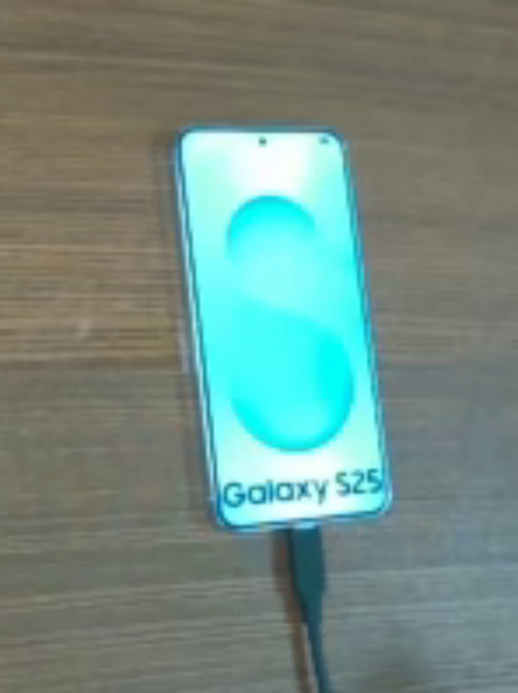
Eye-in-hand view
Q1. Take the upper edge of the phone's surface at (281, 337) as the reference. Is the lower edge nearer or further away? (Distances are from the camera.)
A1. nearer

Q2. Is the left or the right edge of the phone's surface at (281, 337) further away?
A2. the right edge

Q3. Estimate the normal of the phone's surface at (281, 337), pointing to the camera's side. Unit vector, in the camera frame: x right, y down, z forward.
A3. [0.42, -0.18, -0.89]

